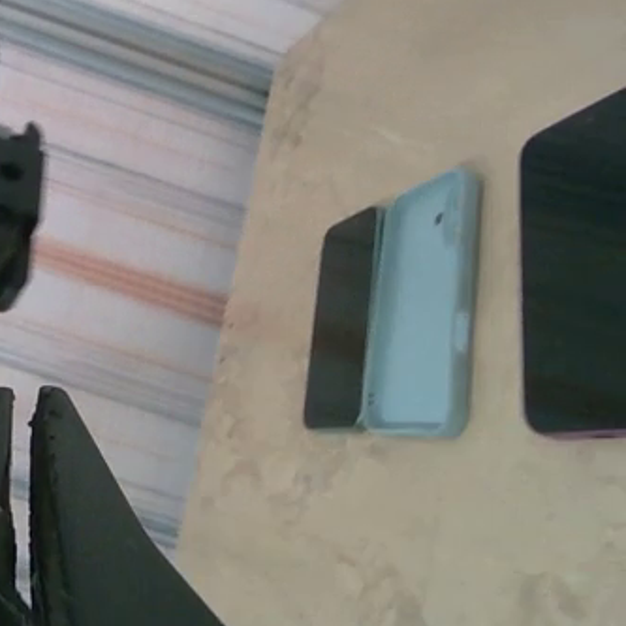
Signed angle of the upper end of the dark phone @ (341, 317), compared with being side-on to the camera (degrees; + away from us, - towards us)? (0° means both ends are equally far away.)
17

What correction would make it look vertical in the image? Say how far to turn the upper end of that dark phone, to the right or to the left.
turn it to the left by 6°

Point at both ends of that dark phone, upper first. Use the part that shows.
(352, 205) and (329, 433)

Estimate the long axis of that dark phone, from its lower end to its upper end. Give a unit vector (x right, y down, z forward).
[0.13, -0.95, 0.28]

